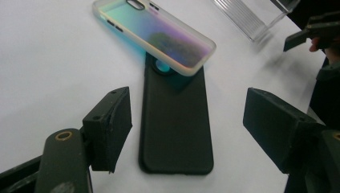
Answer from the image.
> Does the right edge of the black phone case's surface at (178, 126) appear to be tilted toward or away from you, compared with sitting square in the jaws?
away from me
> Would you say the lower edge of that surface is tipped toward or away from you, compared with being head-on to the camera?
toward me
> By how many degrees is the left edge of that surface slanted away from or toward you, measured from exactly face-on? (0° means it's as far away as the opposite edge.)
toward me by 27 deg
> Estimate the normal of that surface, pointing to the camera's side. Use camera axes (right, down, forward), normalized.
x=0.40, y=-0.41, z=-0.82
